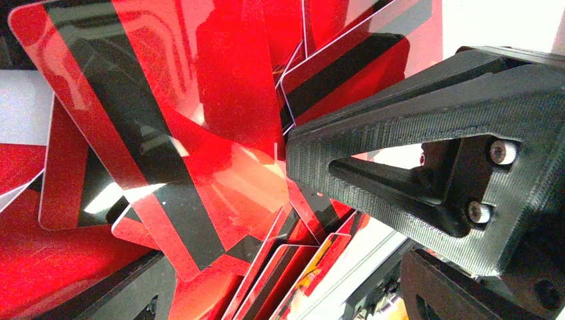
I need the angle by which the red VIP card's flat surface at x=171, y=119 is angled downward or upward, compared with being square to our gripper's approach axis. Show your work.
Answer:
Normal (right, down, forward): (0.63, 0.41, -0.66)
Fingers: (0.02, -0.42, 0.91)
Result: down by 8 deg
